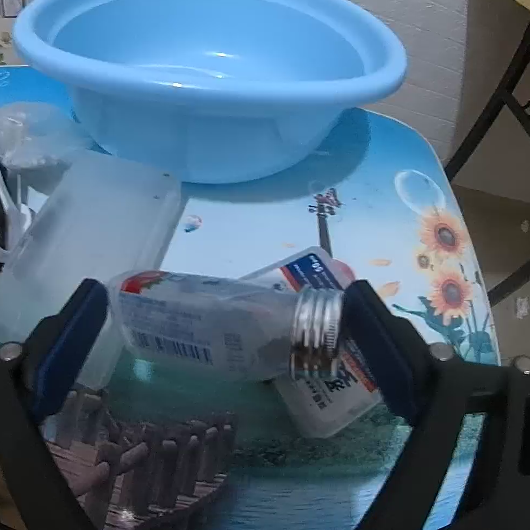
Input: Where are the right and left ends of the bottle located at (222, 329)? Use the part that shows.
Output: (341, 341) and (104, 304)
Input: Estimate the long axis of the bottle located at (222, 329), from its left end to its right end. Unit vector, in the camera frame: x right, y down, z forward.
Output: (0.98, 0.08, -0.18)
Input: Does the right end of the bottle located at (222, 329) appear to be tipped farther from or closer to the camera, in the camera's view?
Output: closer
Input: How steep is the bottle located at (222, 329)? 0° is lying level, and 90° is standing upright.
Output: 18°
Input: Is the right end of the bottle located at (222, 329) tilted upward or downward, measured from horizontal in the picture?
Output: down
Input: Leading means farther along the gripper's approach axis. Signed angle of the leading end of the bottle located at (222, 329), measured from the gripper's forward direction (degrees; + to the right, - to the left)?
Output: -72
